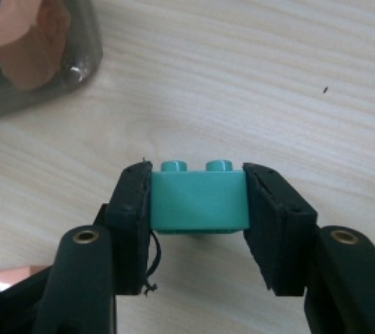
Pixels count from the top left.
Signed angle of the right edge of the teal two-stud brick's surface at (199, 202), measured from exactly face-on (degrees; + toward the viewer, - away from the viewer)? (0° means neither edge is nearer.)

-5

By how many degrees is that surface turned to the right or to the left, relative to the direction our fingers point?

0°.

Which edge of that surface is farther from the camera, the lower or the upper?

Upper.

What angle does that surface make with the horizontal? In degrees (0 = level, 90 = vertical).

2°.

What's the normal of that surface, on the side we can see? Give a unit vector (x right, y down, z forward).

[0.05, -0.29, -0.96]

